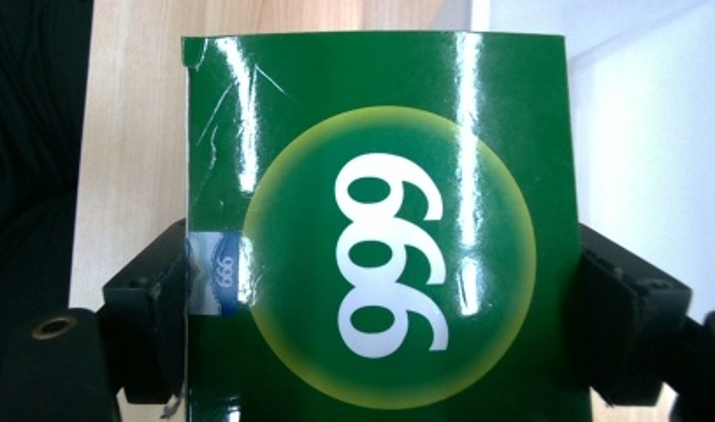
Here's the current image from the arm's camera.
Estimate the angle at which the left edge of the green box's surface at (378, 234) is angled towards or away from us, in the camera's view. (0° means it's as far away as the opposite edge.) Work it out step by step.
Normal (right, down, forward): x=0.04, y=-0.05, z=-1.00
Result: 6° towards us

